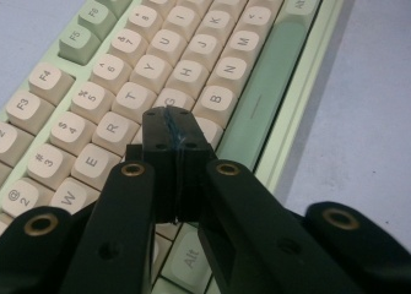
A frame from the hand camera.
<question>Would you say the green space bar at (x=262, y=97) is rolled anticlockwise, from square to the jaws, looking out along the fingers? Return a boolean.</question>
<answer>false</answer>
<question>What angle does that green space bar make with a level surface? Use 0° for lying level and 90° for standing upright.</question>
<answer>0°</answer>
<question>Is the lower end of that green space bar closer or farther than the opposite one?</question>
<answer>closer</answer>
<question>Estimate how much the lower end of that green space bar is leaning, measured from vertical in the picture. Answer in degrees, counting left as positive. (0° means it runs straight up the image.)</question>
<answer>22</answer>
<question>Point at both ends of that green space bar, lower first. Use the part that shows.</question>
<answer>(x=235, y=163) and (x=293, y=19)</answer>
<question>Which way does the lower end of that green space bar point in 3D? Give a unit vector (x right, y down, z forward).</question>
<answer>(-0.38, 0.84, -0.39)</answer>
